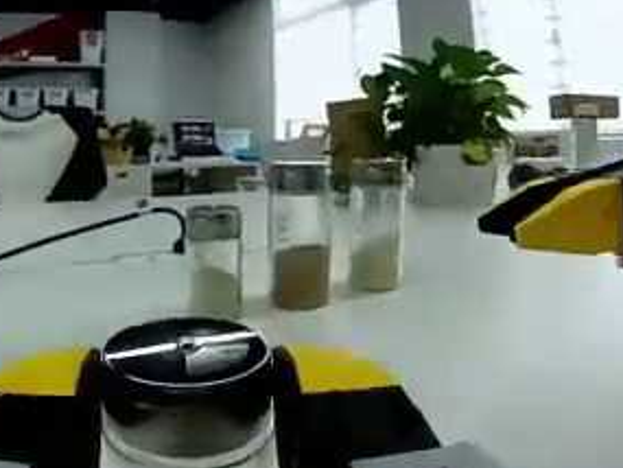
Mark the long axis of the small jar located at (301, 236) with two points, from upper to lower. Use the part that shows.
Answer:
(299, 162) and (301, 309)
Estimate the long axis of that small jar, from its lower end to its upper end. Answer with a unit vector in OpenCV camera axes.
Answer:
(-0.02, -0.98, -0.18)
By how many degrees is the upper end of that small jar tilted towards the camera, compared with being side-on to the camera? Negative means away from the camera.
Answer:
11
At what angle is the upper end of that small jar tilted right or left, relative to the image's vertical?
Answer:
1° left
